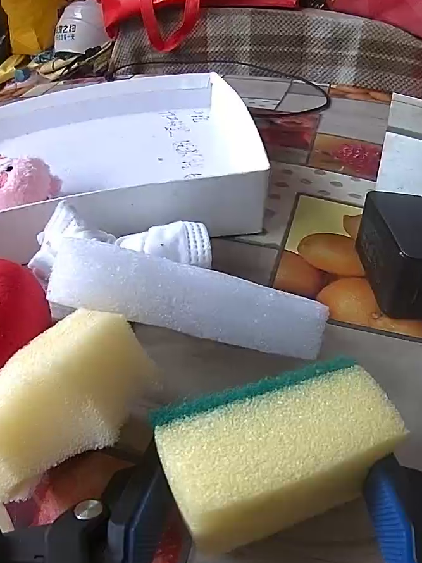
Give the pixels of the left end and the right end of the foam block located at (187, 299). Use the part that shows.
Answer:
(53, 263) and (322, 337)
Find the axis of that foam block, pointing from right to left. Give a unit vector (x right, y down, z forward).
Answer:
(-0.93, -0.28, -0.24)
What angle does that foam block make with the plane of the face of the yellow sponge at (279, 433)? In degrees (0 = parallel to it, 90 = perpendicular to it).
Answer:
23 degrees.
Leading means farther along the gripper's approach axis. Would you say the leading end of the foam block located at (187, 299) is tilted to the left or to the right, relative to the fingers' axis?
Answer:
To the right.
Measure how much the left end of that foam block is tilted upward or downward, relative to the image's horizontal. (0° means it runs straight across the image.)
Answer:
15 degrees upward.
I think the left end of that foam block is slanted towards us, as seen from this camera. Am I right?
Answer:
Yes.
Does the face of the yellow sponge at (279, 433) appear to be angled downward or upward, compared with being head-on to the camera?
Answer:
Upward.
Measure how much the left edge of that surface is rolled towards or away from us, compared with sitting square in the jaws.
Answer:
5 degrees towards us.
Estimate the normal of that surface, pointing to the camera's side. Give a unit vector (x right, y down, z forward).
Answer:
(-0.02, -0.72, -0.69)
